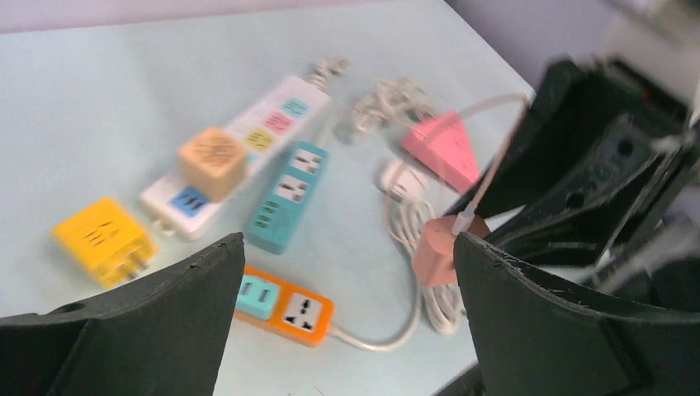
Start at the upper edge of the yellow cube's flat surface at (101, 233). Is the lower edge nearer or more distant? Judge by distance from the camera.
nearer
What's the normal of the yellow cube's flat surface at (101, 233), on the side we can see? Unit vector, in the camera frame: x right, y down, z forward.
x=0.23, y=-0.52, z=-0.82
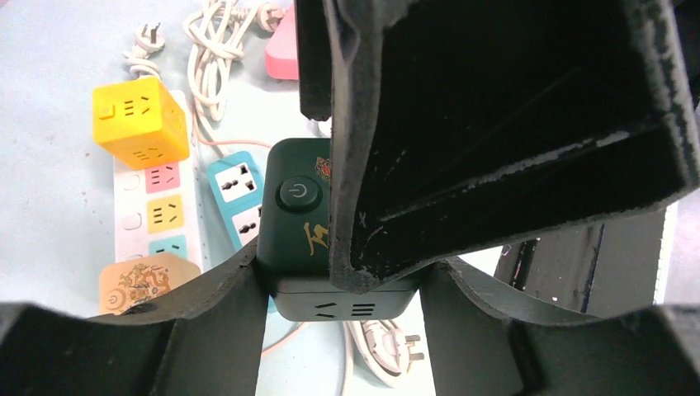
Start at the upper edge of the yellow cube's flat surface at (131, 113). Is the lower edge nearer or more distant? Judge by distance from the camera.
nearer
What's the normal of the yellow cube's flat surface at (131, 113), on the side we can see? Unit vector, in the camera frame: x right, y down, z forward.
x=0.01, y=-0.32, z=-0.95
